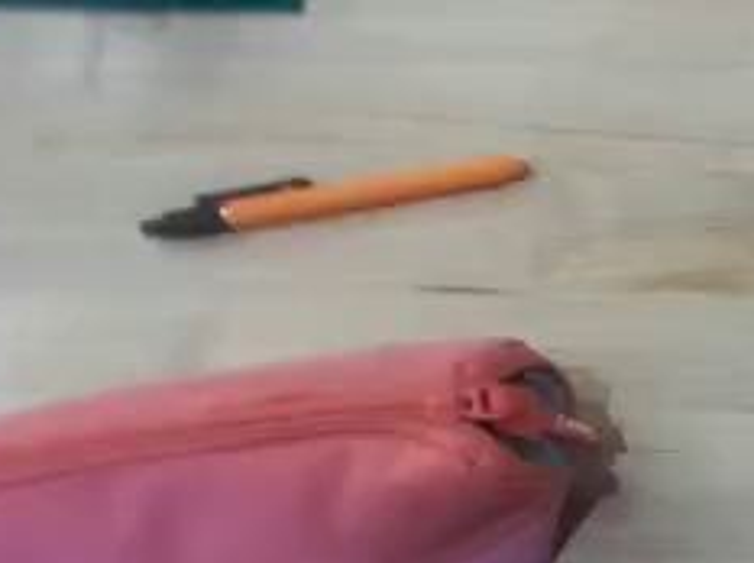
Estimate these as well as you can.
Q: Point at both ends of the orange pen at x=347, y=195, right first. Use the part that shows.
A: x=529, y=169 and x=141, y=224
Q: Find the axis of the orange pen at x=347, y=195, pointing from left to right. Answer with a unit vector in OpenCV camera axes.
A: [0.89, -0.19, -0.41]
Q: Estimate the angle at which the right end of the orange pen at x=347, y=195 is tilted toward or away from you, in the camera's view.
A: Toward me by 25 degrees.
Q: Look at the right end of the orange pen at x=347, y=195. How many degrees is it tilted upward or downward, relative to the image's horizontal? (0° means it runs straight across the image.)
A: Upward by 8 degrees.
